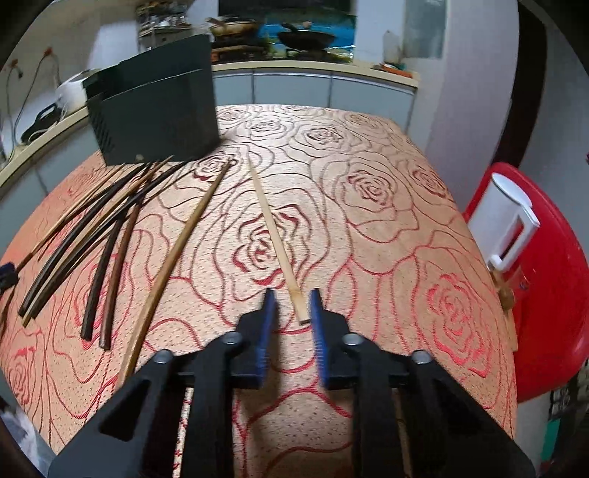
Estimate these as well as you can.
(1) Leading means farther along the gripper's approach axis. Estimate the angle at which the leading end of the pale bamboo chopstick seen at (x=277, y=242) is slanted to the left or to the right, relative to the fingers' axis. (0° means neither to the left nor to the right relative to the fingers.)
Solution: 20 degrees left
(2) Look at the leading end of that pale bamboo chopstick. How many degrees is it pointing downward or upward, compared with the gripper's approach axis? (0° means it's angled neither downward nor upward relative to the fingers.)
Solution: 33 degrees up
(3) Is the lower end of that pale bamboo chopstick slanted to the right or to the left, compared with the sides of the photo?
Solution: Right
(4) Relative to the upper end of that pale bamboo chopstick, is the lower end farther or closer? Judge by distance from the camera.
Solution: Closer
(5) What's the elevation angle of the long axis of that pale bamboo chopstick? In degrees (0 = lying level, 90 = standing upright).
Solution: 0 degrees
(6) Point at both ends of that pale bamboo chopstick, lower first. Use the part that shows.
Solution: (x=306, y=323) and (x=249, y=159)
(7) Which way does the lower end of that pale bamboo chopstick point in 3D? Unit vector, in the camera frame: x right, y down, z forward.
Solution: [0.30, 0.70, -0.65]
